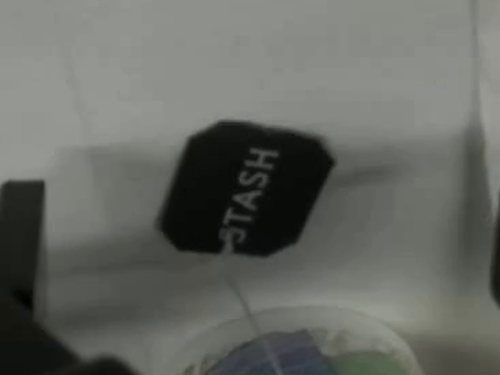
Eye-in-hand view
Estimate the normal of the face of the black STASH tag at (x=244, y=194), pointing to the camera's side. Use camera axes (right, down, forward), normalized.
x=0.16, y=0.69, z=-0.71
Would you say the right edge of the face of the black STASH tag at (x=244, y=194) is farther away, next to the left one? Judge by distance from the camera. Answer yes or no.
yes
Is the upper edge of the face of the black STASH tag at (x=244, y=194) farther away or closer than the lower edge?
closer
